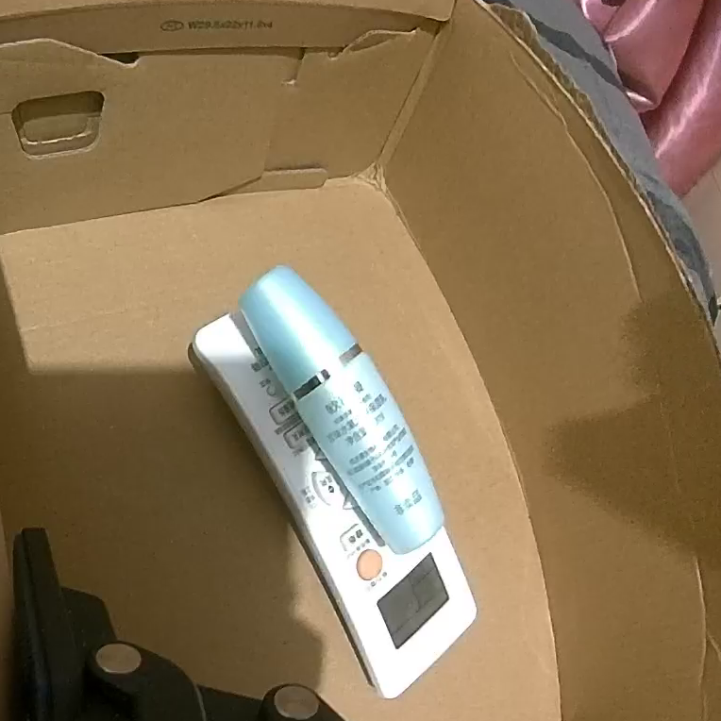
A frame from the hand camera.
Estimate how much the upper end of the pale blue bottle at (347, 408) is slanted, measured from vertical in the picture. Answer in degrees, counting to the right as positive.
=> -31
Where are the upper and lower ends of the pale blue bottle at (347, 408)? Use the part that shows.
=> (259, 277) and (420, 546)
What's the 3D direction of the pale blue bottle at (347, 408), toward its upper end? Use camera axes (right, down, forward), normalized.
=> (-0.57, -0.82, 0.04)
